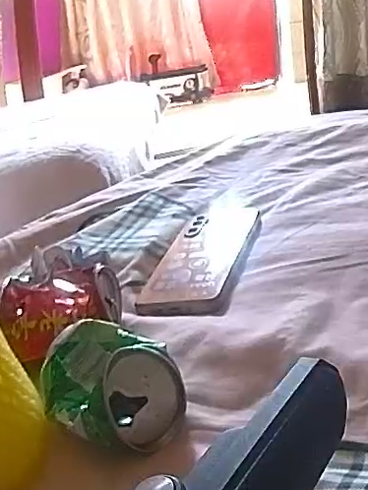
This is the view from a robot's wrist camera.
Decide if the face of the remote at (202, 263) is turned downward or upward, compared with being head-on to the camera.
up
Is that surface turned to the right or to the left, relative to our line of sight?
left
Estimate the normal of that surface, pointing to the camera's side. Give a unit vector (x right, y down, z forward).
(-0.23, -0.90, -0.38)
